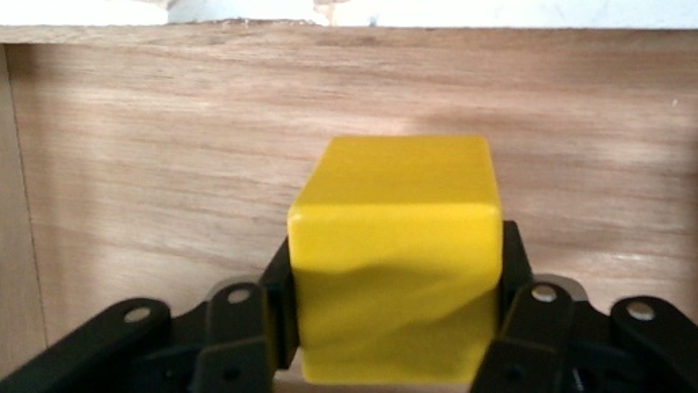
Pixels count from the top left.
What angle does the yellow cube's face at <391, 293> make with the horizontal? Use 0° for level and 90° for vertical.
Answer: 8 deg
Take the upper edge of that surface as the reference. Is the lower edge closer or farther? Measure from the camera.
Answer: Farther
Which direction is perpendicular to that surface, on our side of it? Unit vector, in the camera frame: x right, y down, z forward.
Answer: (-0.13, 0.41, -0.90)
